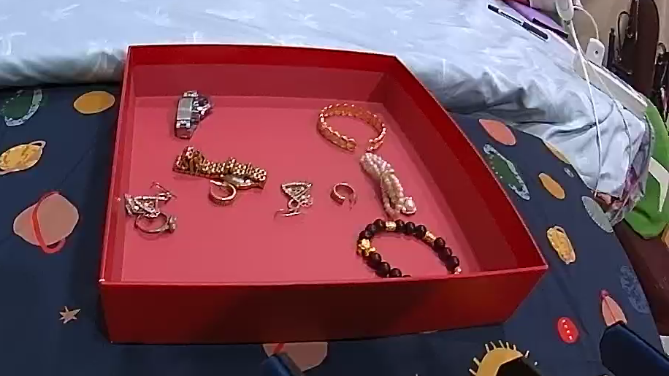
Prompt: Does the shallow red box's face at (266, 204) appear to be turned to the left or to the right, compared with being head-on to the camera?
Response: right

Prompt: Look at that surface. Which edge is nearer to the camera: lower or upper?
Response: lower

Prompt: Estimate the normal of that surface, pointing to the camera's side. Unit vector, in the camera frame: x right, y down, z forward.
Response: (0.25, -0.75, -0.62)

